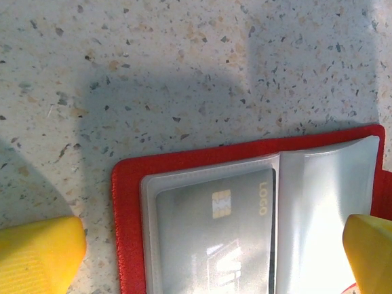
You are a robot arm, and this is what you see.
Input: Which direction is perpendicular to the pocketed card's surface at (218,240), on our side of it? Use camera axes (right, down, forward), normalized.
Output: x=0.44, y=0.19, z=-0.88
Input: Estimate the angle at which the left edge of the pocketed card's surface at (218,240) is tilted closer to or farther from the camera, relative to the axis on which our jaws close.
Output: Closer to the camera by 30°.
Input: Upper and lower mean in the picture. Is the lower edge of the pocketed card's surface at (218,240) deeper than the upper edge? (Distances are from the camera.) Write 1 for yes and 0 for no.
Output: 1
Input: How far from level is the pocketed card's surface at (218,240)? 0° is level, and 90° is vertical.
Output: 3°.
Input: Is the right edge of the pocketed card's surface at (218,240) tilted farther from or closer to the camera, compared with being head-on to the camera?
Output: Farther from the camera.
